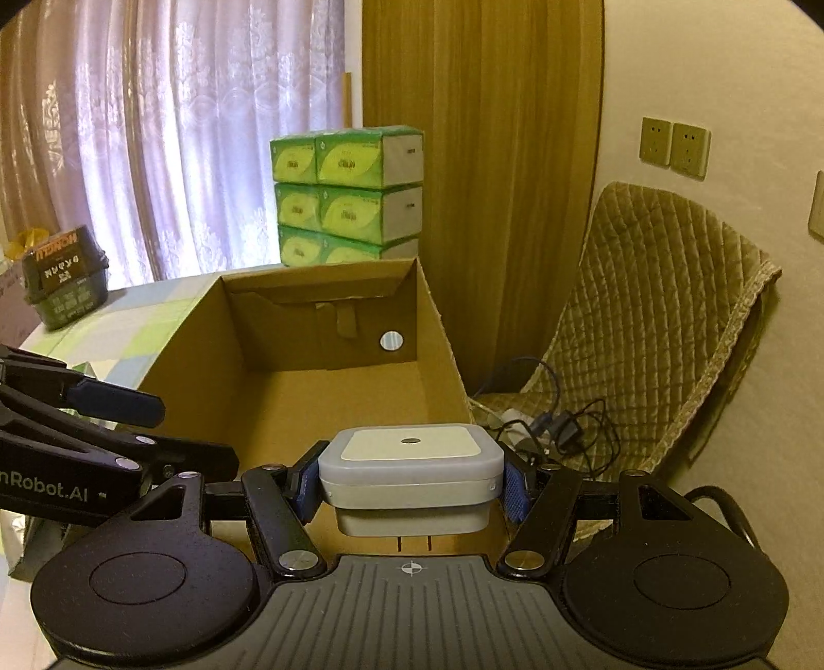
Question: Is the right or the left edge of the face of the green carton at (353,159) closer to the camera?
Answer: right

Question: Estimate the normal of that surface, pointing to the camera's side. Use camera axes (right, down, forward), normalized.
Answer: (-0.59, 0.39, -0.70)

